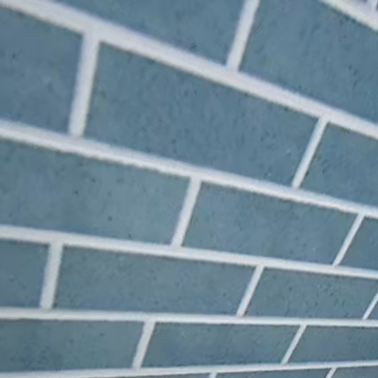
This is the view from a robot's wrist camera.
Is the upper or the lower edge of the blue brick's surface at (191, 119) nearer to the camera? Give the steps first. Normal (right, down, forward): (0.42, 0.55, -0.72)
Result: the upper edge
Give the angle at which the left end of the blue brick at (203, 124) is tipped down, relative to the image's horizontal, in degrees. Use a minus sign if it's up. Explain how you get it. Ends: left (85, 84); right (309, 159)
Result: -19
